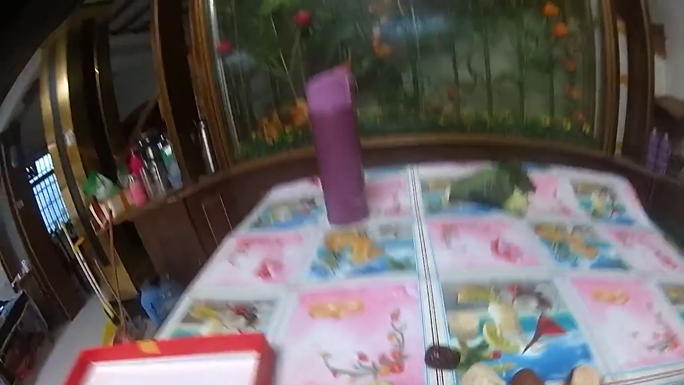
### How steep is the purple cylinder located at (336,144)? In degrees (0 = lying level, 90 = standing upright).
87°.

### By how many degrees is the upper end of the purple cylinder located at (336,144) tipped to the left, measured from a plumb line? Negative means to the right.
-1

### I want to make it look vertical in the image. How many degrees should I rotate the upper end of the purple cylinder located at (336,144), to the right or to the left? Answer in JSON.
{"turn": "right", "degrees": 9}

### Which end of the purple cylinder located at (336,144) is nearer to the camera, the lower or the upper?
Upper.

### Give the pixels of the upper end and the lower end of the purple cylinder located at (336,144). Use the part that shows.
(325,67) and (349,224)

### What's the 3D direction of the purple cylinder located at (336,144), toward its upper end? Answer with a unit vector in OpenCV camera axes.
(-0.17, -0.93, -0.33)

